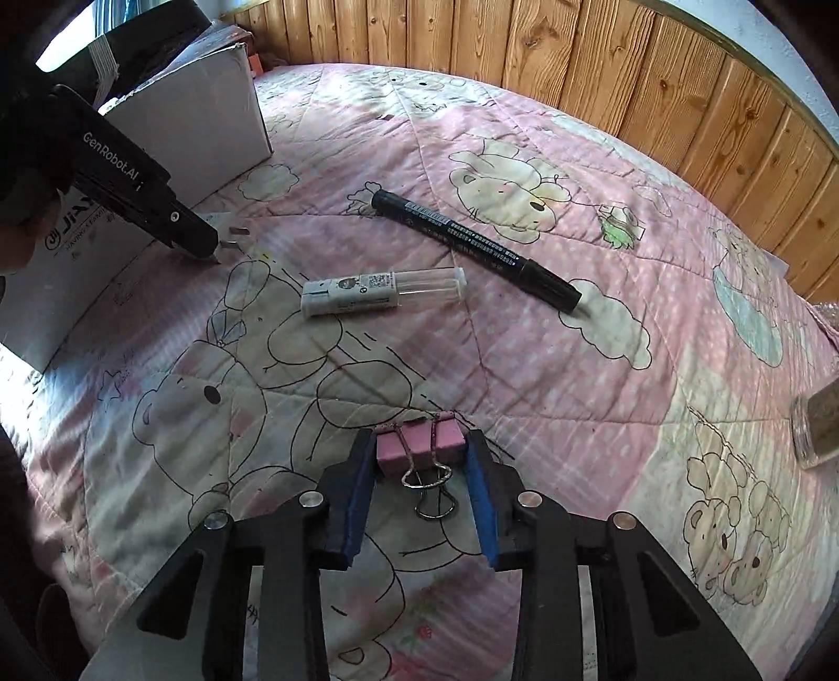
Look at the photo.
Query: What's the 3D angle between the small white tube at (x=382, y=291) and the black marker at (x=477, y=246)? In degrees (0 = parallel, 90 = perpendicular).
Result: 49 degrees
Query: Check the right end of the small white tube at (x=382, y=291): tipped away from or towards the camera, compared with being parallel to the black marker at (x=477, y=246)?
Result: away from the camera
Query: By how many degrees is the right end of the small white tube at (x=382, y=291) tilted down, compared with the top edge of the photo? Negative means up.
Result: -6
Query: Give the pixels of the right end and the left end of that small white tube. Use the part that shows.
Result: (x=466, y=283) and (x=300, y=302)
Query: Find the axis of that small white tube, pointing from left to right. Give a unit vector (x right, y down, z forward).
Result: [0.97, -0.13, 0.19]
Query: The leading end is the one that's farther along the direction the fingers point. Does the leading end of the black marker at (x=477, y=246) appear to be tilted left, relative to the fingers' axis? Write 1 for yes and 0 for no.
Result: 1
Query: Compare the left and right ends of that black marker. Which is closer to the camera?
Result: the right end
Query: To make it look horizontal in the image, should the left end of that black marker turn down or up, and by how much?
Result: turn it 28 degrees down
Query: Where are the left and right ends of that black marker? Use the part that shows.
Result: (x=372, y=197) and (x=576, y=305)
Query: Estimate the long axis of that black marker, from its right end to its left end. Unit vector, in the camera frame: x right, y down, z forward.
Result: [-0.80, -0.53, 0.28]
